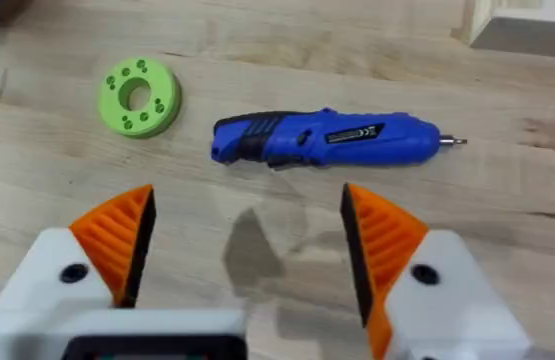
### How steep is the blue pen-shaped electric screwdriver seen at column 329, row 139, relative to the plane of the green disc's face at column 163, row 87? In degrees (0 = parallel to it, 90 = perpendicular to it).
2 deg.

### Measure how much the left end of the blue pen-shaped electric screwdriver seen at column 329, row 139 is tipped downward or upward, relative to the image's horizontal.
1 deg up.

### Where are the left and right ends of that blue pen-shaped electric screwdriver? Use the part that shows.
column 212, row 137 and column 465, row 142

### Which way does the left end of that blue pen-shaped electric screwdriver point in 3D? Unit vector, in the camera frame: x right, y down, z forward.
[-0.99, -0.04, 0.12]

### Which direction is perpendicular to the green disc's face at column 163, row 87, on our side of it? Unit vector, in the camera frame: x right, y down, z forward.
[-0.09, -0.14, -0.99]

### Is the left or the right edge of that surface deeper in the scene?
Left.

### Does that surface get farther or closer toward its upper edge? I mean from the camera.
Farther.

